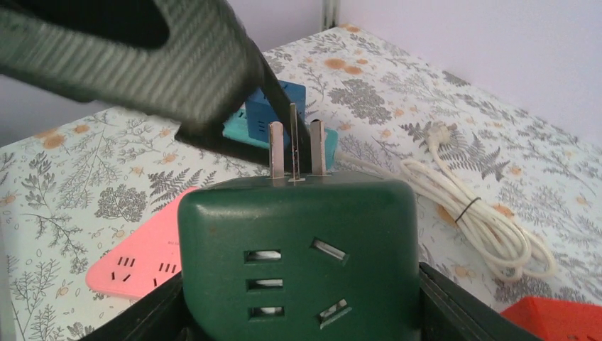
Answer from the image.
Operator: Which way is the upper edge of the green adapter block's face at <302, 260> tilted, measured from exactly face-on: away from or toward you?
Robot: Toward me
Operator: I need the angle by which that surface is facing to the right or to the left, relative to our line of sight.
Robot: To the right by 2 degrees
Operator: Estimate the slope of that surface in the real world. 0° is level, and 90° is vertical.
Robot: 48 degrees
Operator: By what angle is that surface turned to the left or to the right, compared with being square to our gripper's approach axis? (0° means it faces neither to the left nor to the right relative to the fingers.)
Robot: To the right by 4 degrees
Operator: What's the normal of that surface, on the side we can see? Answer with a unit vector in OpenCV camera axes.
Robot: [0.03, 0.12, -0.99]
